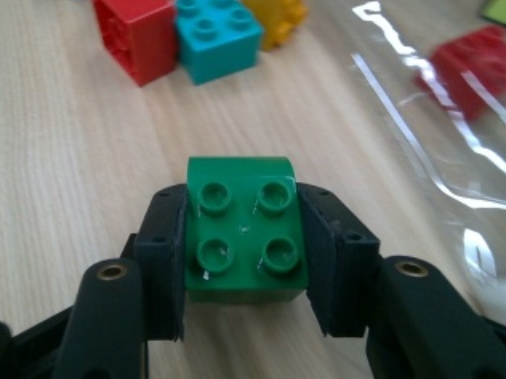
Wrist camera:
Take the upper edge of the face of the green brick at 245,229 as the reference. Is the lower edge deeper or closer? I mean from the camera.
closer
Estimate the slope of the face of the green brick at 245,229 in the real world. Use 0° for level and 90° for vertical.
2°
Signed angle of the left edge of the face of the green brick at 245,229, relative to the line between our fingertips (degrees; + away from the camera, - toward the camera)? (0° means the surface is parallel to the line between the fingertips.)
0
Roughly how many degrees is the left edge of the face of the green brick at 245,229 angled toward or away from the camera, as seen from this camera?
6° toward the camera
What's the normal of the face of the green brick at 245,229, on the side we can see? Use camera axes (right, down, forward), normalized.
(0.12, -0.46, -0.88)
